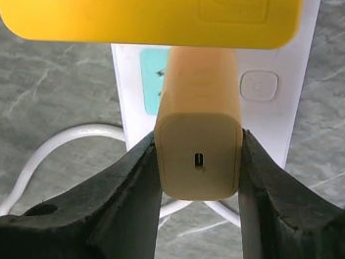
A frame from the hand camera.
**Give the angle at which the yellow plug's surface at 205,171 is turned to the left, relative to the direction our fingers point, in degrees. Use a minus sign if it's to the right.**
-2

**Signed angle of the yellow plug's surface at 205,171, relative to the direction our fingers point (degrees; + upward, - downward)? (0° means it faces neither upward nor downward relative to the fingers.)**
14

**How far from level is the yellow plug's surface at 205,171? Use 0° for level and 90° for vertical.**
3°.

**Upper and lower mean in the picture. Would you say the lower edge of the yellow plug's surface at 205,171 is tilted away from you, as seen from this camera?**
Yes.

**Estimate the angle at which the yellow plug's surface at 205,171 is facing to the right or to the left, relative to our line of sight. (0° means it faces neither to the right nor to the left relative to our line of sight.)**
0°.

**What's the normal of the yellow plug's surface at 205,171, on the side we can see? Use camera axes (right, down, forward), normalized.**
[-0.07, 0.67, -0.74]

